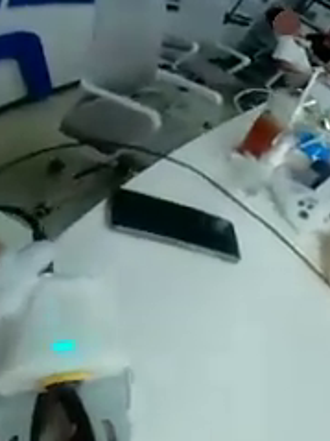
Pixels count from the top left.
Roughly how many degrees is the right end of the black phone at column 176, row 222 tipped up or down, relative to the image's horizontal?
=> down by 16 degrees
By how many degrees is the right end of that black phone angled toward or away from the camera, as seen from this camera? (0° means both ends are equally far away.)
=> away from the camera by 20 degrees
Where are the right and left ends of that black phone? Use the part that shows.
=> column 244, row 244 and column 107, row 205
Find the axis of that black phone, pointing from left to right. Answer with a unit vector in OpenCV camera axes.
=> [0.91, 0.27, 0.30]
